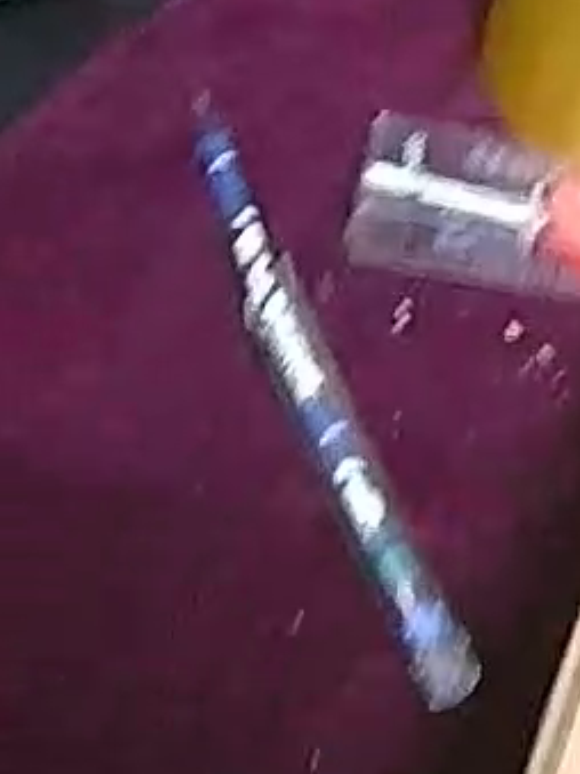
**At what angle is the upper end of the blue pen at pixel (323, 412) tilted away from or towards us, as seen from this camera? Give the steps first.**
Ends: upper (199, 114); lower (463, 706)
Axis, lower to upper (right, down, forward): (-0.35, -0.76, 0.55)
Result: 34° away

